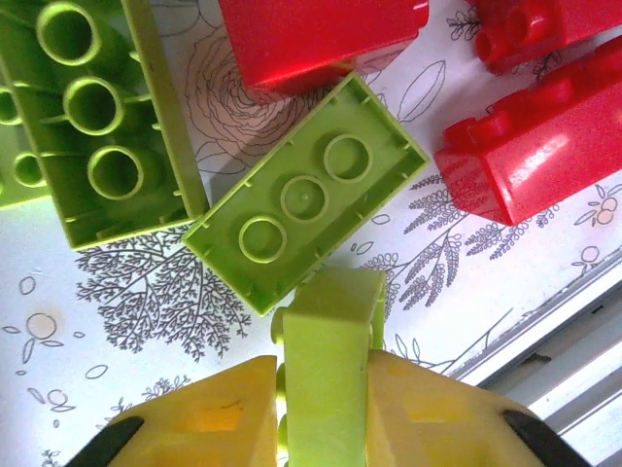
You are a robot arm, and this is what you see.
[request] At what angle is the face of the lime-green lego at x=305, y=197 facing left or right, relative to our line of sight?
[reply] Right by 1 deg.
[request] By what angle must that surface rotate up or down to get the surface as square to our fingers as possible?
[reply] Turn it down by 17 deg.
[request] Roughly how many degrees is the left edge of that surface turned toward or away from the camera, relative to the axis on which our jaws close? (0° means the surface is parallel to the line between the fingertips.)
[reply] Toward the camera by 3 deg.
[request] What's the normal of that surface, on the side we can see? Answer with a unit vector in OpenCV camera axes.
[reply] [0.03, 0.15, -0.99]
